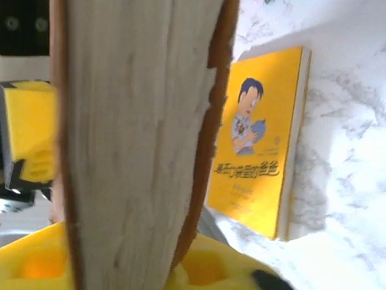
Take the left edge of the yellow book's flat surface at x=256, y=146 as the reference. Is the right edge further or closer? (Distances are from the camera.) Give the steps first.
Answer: Normal (right, down, forward): (-0.88, -0.14, -0.46)
Result: closer
